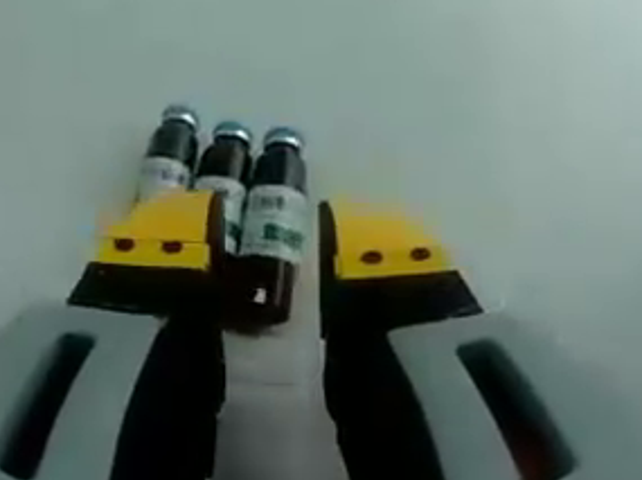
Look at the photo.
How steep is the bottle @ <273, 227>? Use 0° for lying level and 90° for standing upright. 1°.
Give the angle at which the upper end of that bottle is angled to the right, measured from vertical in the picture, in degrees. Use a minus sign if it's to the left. 7
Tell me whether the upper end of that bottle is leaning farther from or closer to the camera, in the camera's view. Farther from the camera.
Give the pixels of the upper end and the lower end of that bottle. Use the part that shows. <285, 128> and <260, 325>
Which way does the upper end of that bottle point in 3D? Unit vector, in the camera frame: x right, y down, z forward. [0.05, -0.92, 0.38]
